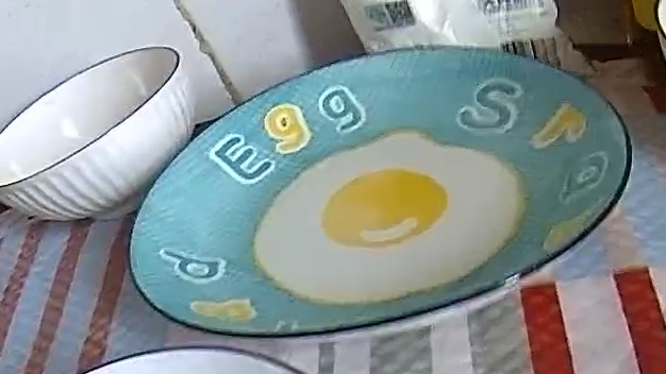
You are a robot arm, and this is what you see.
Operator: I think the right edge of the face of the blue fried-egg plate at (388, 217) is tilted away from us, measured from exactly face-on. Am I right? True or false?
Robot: False.
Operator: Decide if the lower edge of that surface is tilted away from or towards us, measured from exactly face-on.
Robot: Towards.
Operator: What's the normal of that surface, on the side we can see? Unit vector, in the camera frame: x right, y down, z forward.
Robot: x=-0.34, y=-0.77, z=-0.54
